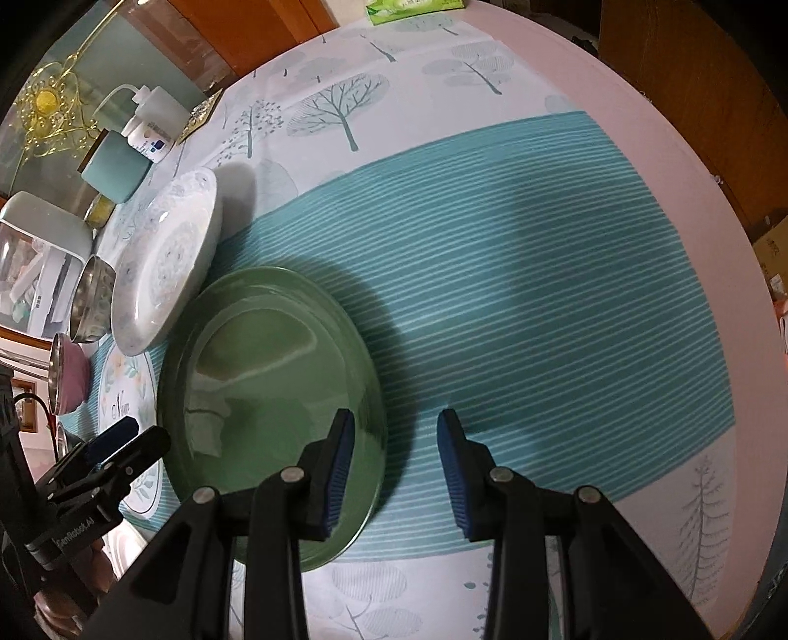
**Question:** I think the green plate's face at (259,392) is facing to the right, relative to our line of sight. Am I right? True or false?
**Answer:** False

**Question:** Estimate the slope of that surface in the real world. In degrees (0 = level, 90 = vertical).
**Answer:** 3 deg

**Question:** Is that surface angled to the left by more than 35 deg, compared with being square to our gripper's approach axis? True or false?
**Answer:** False

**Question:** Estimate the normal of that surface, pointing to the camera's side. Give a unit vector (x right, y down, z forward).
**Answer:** x=-0.25, y=-0.21, z=-0.94

